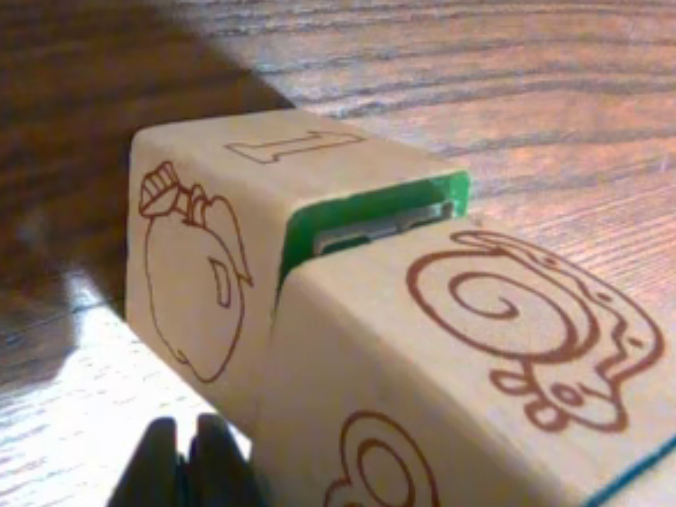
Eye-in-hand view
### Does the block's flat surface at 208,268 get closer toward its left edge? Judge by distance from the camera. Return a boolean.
false

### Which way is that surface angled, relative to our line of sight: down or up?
down

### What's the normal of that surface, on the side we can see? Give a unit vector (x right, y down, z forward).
(-0.66, 0.19, -0.72)

